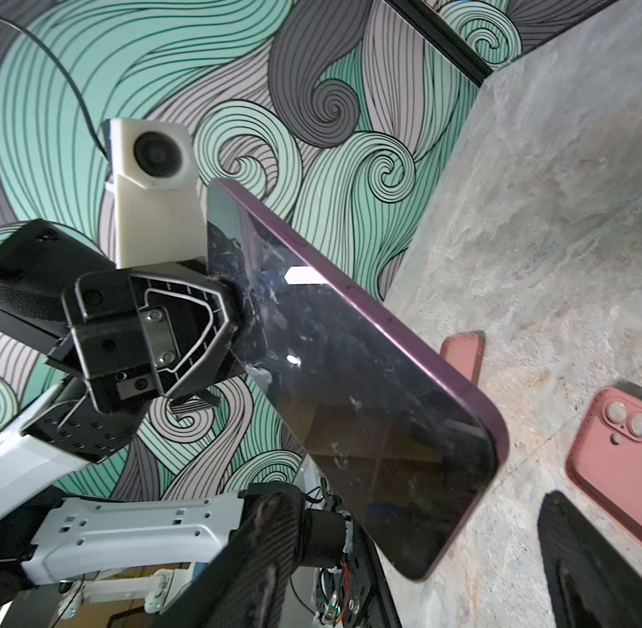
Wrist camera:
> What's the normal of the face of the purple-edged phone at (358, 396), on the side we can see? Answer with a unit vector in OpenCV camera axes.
(-0.80, 0.21, -0.56)
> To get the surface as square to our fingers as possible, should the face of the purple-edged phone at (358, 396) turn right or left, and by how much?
turn it 41° right
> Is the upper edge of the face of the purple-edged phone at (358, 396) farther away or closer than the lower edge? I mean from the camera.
closer
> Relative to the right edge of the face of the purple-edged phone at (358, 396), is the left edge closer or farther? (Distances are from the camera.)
farther
